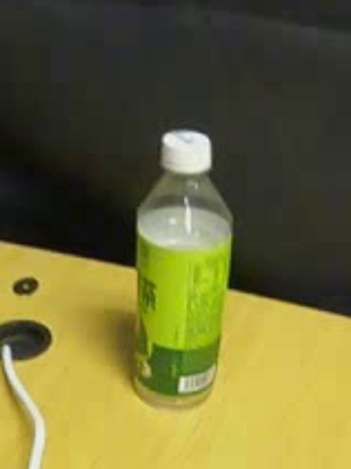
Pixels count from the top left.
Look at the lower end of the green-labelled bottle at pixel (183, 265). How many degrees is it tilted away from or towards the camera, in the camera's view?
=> 17° away
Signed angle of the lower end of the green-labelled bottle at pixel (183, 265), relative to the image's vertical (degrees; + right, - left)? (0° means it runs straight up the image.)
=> -1
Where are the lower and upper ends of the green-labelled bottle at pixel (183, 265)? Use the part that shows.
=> (178, 401) and (181, 129)
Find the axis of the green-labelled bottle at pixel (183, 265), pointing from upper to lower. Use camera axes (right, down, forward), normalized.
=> (-0.01, 0.97, 0.24)
